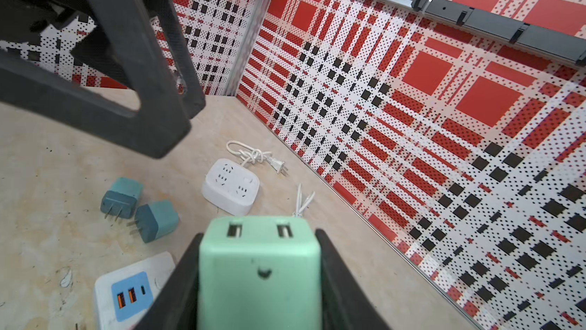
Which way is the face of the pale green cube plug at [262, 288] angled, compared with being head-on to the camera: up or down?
Down.
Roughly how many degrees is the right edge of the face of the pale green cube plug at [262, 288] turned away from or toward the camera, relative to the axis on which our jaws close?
Toward the camera by 1°.
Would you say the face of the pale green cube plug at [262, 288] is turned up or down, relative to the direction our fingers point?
Up.
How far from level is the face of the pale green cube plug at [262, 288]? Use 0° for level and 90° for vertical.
64°.
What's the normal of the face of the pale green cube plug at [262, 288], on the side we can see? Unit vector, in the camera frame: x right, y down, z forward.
x=0.16, y=0.11, z=-0.98
